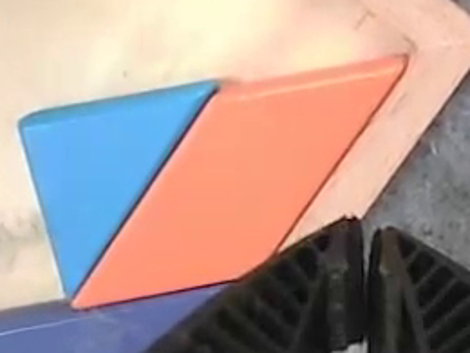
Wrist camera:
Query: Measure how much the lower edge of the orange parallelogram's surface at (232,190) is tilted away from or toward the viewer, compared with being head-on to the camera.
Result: away by 16 degrees
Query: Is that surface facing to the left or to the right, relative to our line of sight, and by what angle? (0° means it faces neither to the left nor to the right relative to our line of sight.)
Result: left by 5 degrees
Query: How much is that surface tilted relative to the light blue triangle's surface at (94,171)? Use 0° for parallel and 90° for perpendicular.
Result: 3 degrees
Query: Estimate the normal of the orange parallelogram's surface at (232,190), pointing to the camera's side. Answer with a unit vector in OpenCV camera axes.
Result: x=-0.08, y=0.26, z=-0.96
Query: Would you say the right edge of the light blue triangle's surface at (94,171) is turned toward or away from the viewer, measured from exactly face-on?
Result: toward
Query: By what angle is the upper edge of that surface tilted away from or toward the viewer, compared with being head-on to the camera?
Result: toward by 14 degrees
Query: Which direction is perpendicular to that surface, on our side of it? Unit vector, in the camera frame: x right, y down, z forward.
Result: x=-0.12, y=0.24, z=-0.96
